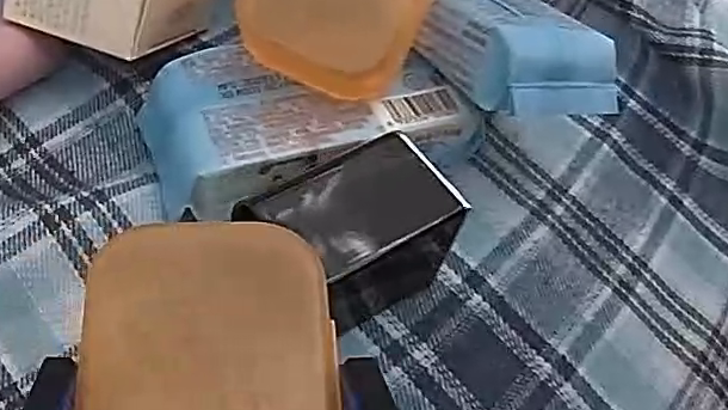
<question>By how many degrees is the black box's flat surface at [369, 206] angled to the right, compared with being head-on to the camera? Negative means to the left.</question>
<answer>10</answer>
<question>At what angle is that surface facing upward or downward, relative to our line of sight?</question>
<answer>Up by 36°</answer>
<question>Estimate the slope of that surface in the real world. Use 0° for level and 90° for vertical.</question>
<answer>4°</answer>
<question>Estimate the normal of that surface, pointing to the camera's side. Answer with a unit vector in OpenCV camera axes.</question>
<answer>(0.13, -0.58, -0.81)</answer>
